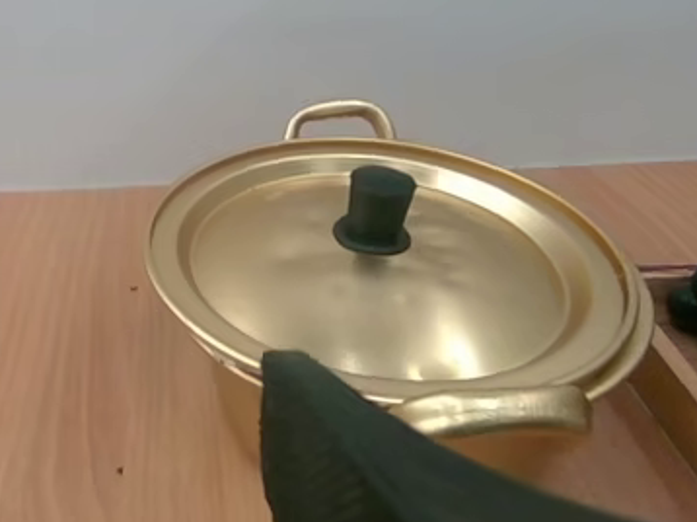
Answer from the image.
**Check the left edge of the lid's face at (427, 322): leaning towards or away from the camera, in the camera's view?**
towards

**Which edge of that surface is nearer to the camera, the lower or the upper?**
lower

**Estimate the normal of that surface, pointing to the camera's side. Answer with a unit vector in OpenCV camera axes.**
(0.10, -0.82, -0.56)

